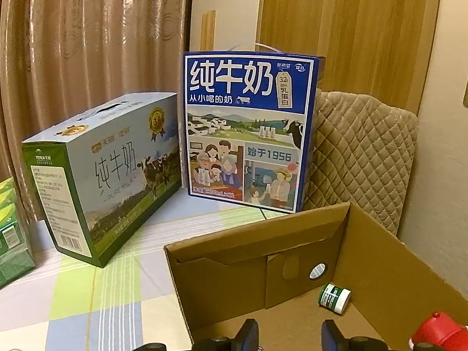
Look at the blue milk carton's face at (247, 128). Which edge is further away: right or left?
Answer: Left.
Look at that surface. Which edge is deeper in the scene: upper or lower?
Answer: Lower.
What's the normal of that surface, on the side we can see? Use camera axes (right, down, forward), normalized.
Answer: (-0.37, 0.40, -0.84)
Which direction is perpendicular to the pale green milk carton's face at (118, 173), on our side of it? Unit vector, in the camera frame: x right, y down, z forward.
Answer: (0.93, 0.15, -0.34)
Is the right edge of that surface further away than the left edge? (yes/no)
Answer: Yes.
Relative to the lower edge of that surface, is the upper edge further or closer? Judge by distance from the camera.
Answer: Closer.
